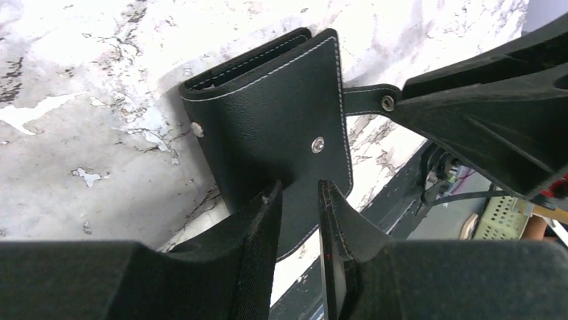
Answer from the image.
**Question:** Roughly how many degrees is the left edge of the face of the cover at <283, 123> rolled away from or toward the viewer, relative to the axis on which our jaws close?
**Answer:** 44° toward

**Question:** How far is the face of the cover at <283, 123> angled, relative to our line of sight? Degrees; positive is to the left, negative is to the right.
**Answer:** -42

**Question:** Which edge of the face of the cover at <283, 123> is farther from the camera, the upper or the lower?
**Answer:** lower

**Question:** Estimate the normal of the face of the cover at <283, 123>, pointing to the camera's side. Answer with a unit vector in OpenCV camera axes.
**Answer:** [0.64, 0.37, -0.68]

